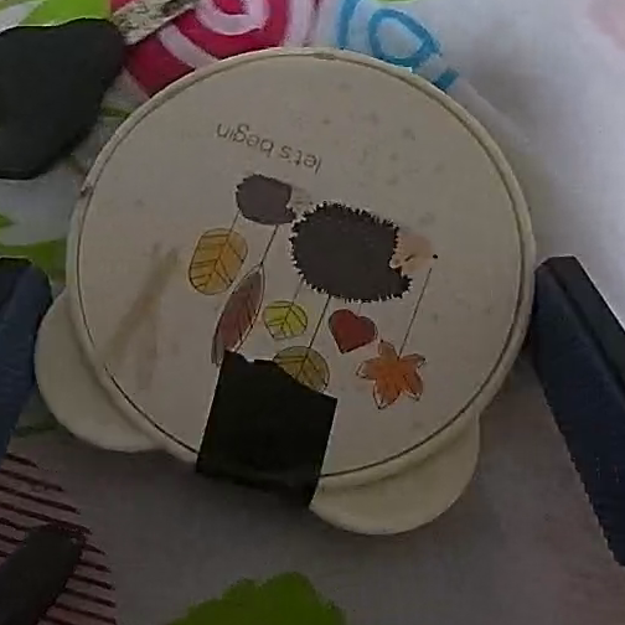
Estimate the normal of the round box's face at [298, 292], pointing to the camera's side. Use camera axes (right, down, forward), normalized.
(0.02, -0.24, -0.97)
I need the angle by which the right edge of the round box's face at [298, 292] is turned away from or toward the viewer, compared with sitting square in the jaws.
1 degree toward the viewer
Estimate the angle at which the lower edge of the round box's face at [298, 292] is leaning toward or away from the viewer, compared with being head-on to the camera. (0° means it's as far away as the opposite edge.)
16 degrees toward the viewer
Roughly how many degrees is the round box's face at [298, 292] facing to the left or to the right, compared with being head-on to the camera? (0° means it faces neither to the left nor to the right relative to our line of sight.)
0 degrees
